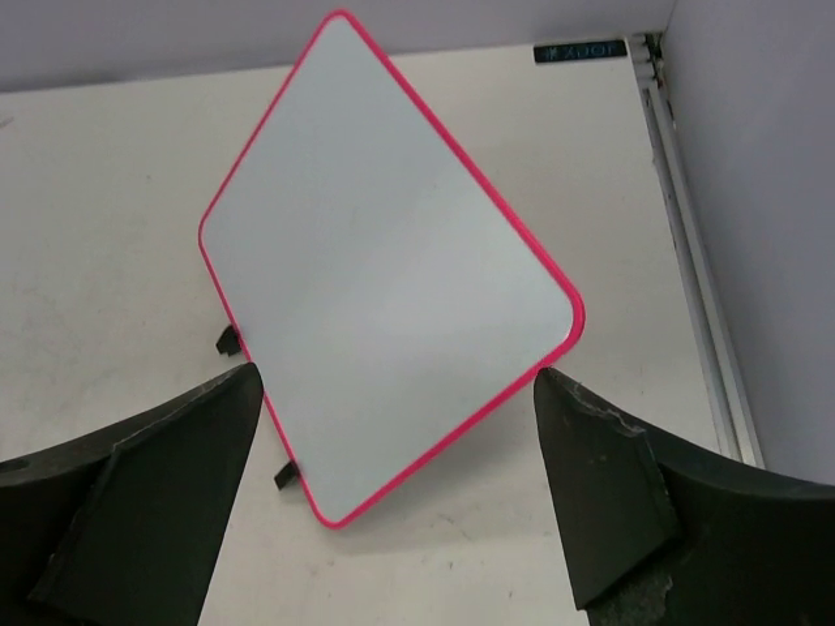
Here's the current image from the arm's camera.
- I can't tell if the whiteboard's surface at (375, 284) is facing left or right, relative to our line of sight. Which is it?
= left
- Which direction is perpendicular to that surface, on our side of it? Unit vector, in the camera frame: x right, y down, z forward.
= x=-0.61, y=-0.04, z=-0.79
